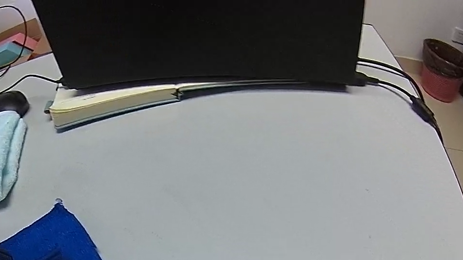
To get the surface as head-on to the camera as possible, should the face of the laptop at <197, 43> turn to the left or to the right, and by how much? Turn it 3 degrees right
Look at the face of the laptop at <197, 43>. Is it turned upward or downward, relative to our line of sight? Down
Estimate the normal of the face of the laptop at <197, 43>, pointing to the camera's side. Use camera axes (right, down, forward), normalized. [0.00, 0.63, -0.77]
